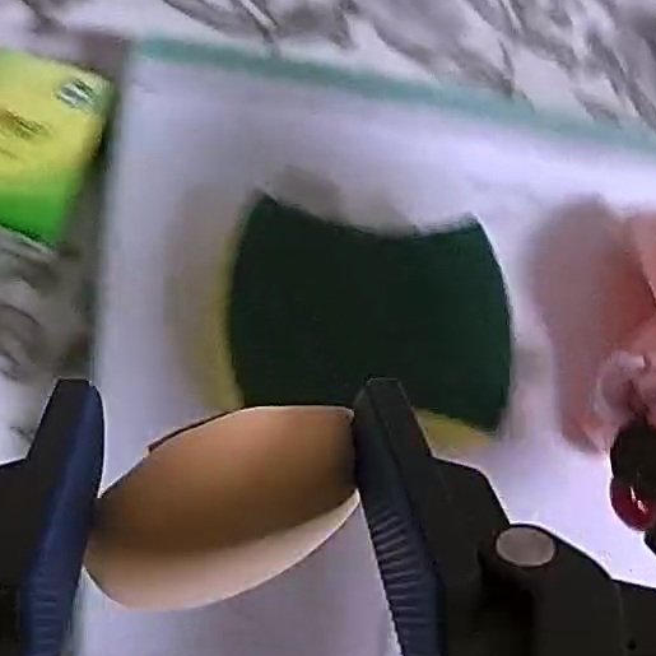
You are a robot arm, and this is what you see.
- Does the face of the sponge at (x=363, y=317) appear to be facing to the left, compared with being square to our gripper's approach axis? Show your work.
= Normal (right, down, forward): [0.34, -0.28, -0.90]
Fingers: [-0.14, -0.42, 0.90]
Result: no
